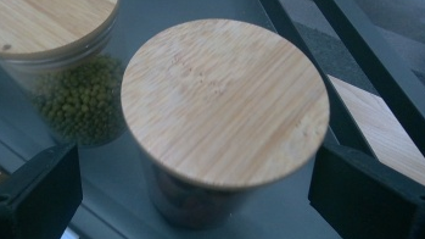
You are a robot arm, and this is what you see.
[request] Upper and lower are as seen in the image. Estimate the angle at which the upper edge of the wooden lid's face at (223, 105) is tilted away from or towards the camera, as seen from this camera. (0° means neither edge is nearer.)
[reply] away by 34°
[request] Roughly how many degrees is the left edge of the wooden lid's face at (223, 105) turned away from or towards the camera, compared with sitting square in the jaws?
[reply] 0°
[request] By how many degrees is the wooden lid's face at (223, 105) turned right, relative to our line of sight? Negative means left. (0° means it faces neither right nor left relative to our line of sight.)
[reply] 12
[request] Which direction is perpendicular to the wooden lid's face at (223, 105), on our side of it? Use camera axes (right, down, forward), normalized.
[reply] x=0.14, y=-0.51, z=-0.85
